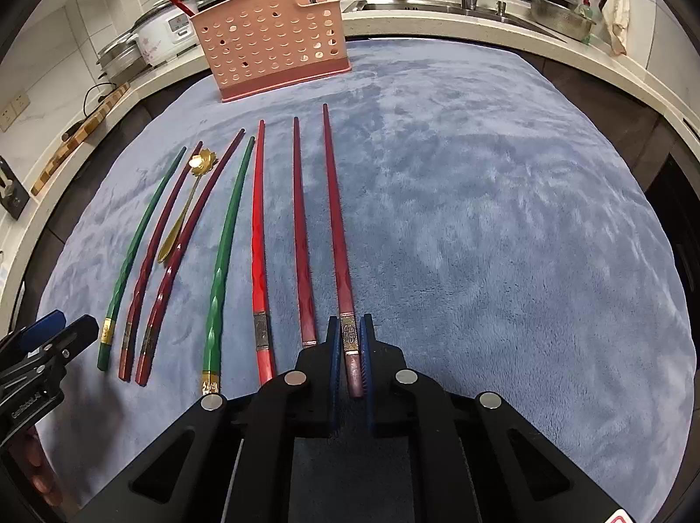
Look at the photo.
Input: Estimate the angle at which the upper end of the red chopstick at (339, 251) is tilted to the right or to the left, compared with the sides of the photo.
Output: left by 6 degrees
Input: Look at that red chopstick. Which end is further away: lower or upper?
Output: upper
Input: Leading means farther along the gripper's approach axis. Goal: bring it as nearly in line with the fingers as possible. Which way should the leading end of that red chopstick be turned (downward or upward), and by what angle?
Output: turn it down by 43 degrees
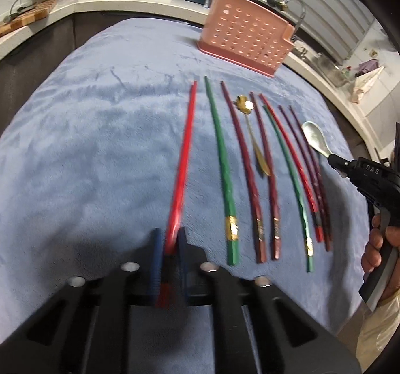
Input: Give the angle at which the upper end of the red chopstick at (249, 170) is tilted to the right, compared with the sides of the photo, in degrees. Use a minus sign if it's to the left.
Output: -13
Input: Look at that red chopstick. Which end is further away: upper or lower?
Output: upper
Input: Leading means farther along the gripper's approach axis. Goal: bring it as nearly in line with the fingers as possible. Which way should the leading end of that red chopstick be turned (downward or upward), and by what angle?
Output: turn it down by 52 degrees
